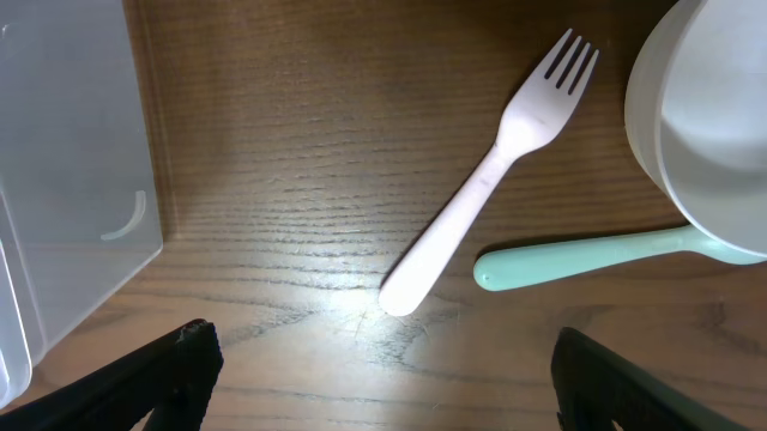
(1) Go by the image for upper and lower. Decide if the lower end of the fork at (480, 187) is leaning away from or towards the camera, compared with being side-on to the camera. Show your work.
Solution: Ends: lower (387, 312); upper (589, 39)
Axis, upper to lower (right, down, forward): [-0.50, 0.78, 0.37]
Result: Away from the camera.
